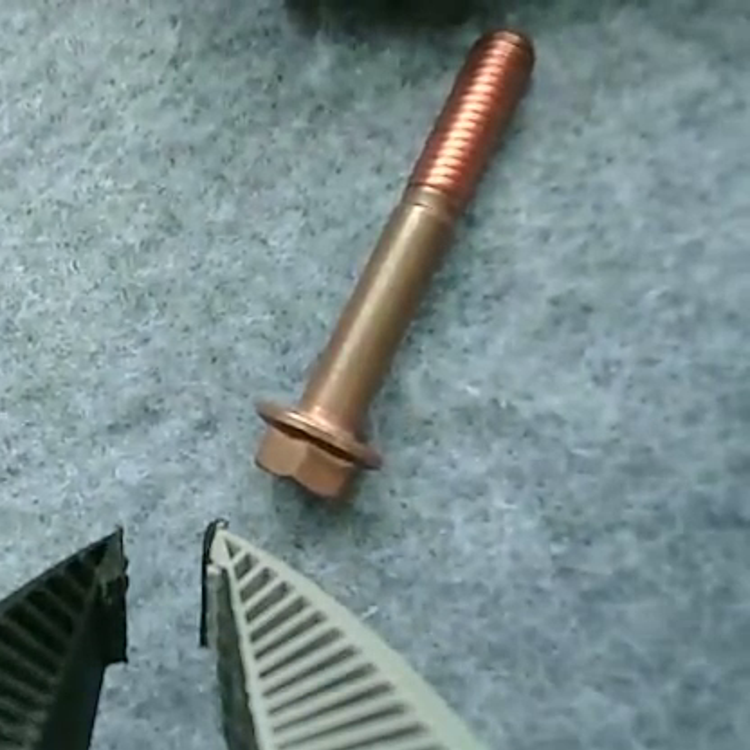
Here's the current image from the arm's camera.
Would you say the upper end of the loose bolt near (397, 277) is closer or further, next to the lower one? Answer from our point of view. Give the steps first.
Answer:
Ends: upper (514, 31); lower (297, 485)
Axis, lower to upper (right, down, forward): (0.41, -0.90, 0.17)
Result: Further.
